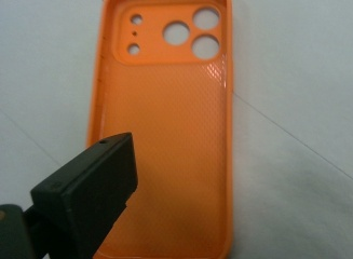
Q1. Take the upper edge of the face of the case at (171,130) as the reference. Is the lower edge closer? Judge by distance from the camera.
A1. Yes.

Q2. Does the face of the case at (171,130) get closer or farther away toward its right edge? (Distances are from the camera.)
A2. Closer.

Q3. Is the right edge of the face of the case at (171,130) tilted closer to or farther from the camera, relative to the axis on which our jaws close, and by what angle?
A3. 2 degrees closer to the camera.

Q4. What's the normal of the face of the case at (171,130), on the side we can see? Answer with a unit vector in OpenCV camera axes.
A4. x=-0.24, y=-0.20, z=-0.95

